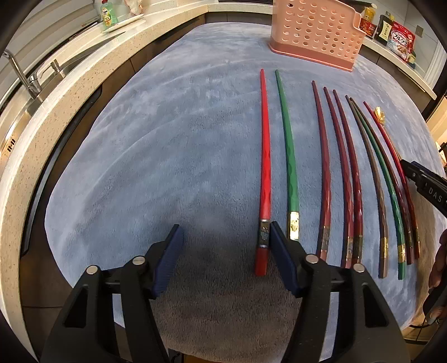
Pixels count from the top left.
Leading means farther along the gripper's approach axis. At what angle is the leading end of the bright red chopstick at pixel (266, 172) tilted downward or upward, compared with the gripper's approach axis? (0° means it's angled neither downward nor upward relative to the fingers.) 50° up.
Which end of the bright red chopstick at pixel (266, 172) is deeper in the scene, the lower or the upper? Upper.
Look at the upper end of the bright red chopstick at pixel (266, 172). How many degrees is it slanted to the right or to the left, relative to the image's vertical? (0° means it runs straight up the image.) 0°.
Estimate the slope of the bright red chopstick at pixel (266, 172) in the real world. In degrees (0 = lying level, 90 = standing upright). 0°.
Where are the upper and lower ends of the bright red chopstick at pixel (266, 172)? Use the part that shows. (261, 69) and (260, 276)
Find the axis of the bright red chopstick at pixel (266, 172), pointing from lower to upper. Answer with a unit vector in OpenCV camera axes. [0.12, -0.90, 0.41]
